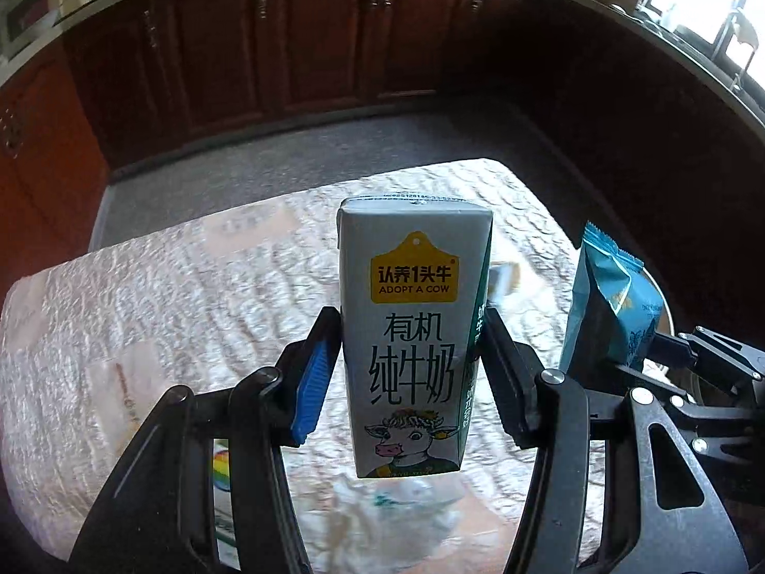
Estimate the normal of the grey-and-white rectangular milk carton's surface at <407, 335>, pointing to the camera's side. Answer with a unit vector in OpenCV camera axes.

x=-0.02, y=0.32, z=-0.95

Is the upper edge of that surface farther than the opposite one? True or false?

false

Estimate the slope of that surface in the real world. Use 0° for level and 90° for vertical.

47 deg

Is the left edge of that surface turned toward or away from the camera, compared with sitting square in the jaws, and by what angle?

3 deg toward the camera

